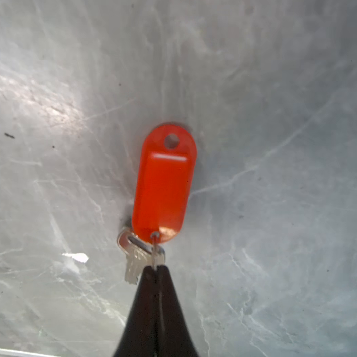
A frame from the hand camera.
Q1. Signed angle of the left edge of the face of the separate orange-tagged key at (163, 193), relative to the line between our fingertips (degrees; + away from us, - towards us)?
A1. -6

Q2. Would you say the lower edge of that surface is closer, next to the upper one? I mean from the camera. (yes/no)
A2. No.

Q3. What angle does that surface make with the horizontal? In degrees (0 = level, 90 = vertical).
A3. 14 deg.

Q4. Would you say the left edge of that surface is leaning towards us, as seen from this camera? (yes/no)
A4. Yes.

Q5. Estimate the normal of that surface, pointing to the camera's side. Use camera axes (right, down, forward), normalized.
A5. [0.20, 0.41, -0.89]

